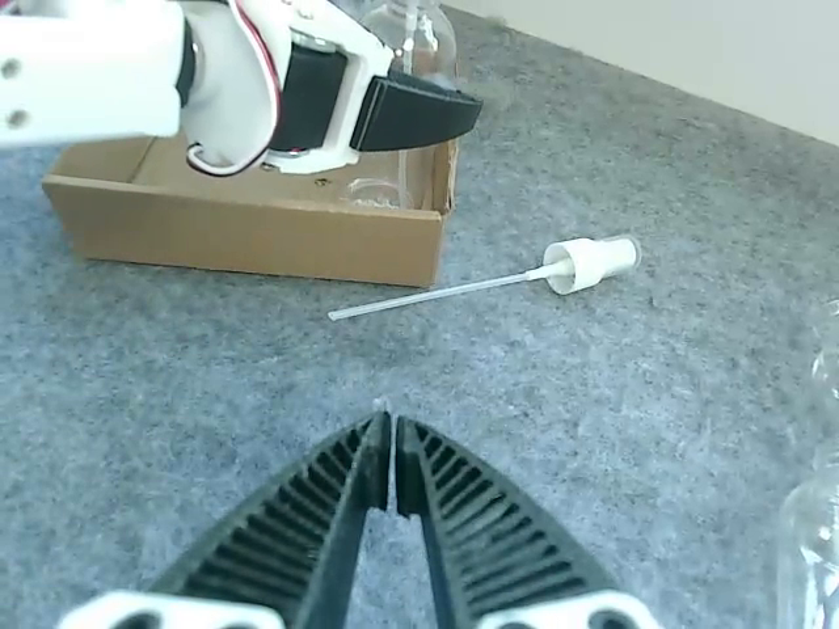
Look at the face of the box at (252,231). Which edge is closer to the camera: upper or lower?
upper
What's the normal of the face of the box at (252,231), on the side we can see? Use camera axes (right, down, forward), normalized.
[-0.04, 0.78, -0.63]
